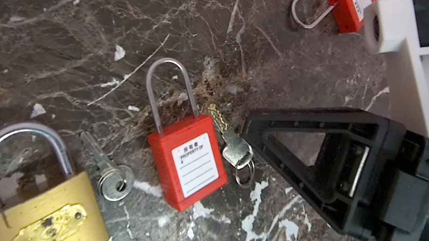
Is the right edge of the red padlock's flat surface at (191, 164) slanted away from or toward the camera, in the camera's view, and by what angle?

away from the camera by 31°

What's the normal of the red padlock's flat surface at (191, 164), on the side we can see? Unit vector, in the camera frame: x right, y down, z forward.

[0.56, 0.07, -0.83]

